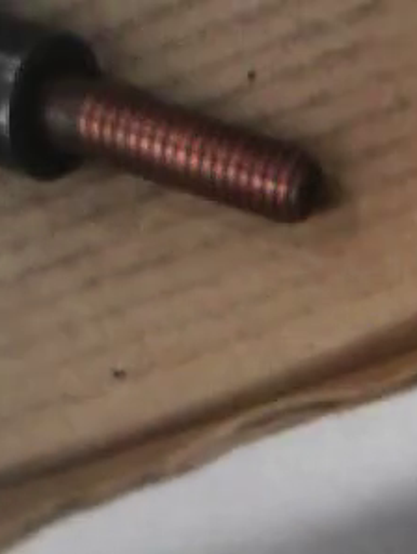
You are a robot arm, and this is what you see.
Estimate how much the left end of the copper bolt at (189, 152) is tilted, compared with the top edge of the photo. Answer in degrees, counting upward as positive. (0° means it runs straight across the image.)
20
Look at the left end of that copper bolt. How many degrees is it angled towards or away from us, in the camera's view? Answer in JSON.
{"direction": "away", "degrees": 26}
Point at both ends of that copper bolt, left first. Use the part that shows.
(42, 98) and (320, 200)
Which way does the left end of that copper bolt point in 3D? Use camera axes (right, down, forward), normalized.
[-0.87, -0.32, 0.38]
